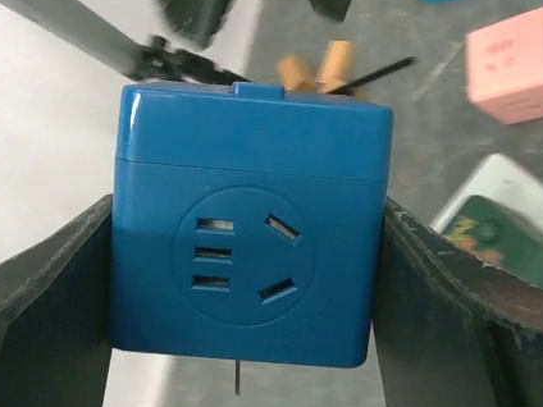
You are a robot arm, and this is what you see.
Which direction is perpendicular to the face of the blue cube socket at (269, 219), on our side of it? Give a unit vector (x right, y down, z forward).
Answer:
[0.03, 0.22, -0.97]
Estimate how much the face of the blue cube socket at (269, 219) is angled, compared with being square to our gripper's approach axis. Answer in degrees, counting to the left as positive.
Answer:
0
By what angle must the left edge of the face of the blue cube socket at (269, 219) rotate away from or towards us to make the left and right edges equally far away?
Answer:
Turn it away from us by 2°.
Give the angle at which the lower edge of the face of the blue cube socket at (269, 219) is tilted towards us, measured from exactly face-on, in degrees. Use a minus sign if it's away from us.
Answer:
-15
